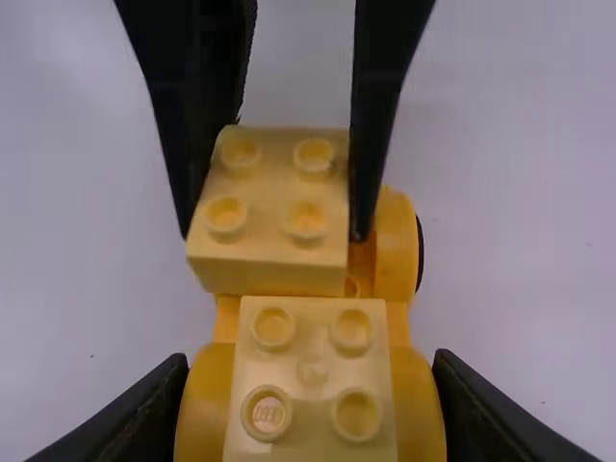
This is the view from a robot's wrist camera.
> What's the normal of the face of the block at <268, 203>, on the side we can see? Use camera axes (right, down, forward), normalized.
[0.02, -0.47, -0.88]
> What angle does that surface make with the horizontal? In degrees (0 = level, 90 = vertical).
2°
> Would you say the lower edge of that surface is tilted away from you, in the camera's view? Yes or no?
no
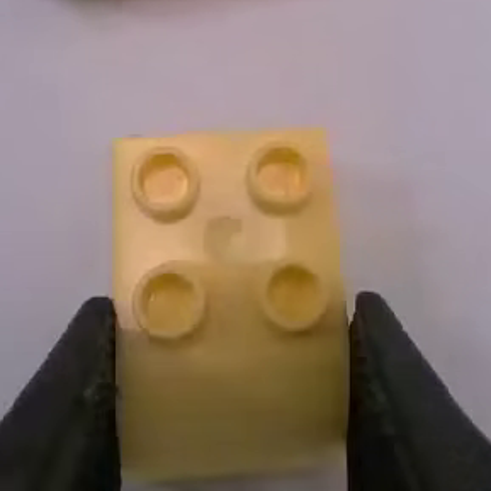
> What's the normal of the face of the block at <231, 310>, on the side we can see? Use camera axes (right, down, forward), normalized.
[0.04, -0.03, -1.00]
